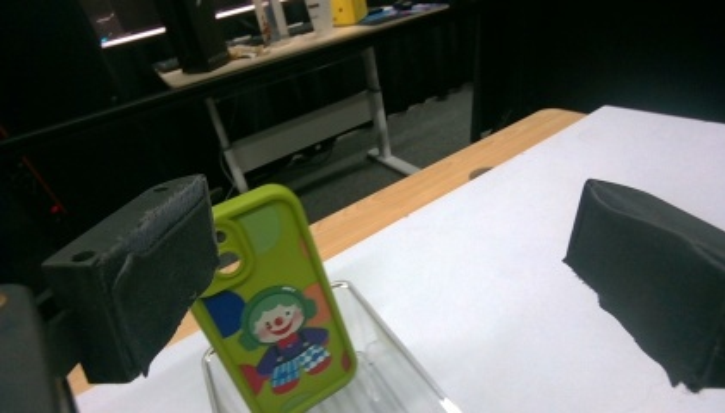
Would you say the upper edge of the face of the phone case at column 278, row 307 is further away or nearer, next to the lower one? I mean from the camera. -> Nearer
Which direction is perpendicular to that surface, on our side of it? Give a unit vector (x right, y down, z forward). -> [0.44, 0.28, -0.86]
